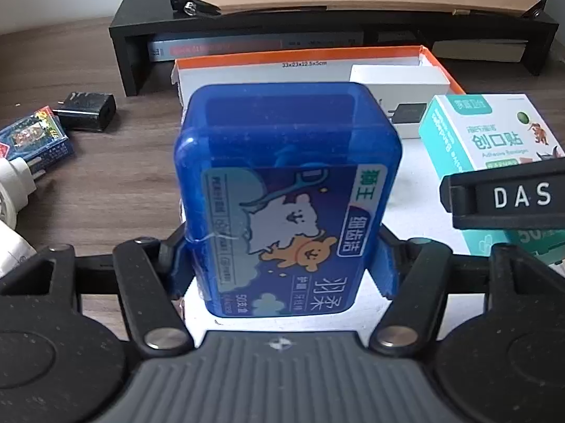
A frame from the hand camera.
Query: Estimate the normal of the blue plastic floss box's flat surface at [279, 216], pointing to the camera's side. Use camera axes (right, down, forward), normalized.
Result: [0.09, 0.69, -0.71]
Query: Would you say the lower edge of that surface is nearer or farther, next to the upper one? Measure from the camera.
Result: farther
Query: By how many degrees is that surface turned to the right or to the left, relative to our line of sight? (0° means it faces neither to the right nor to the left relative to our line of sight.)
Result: 7 degrees right
